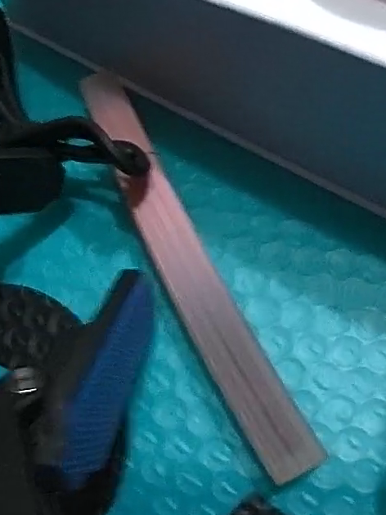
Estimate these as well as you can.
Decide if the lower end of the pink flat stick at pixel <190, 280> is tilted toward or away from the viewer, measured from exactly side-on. toward
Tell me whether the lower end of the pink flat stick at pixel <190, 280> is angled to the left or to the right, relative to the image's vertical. right
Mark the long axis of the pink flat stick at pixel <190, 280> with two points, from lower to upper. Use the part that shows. <299, 478> and <99, 71>
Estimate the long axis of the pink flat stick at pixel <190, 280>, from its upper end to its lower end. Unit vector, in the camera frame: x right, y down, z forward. (0.40, 0.82, -0.41)
